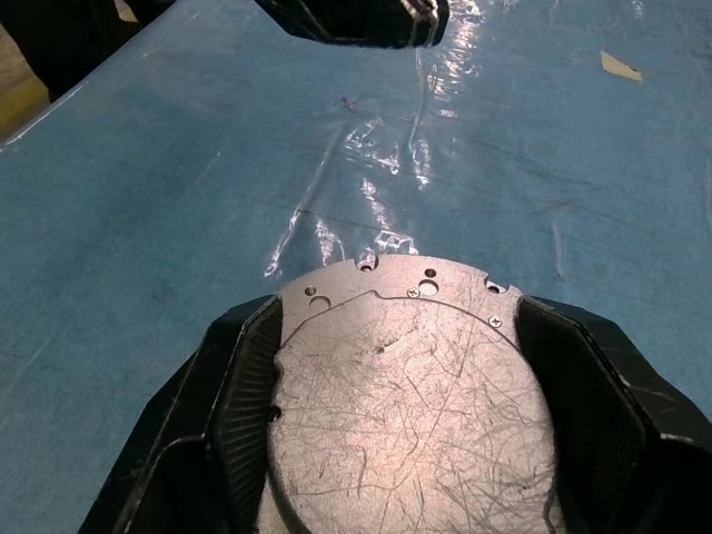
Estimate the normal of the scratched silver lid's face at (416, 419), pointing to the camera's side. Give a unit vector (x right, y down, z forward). (-0.02, -0.68, -0.73)
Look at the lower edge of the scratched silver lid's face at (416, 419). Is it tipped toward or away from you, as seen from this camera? toward
